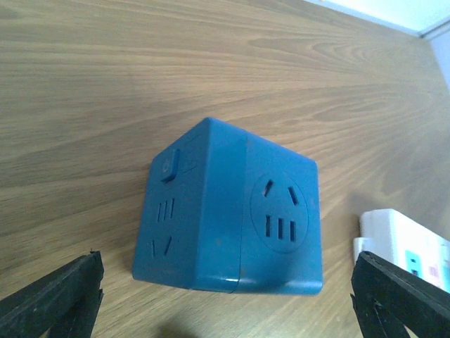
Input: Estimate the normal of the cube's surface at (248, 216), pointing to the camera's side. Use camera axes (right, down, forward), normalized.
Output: (0.57, -0.27, -0.77)
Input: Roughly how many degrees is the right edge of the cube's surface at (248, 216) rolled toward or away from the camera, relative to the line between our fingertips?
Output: away by 36 deg
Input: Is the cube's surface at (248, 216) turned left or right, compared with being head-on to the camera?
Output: right
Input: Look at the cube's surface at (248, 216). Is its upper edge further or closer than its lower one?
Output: further
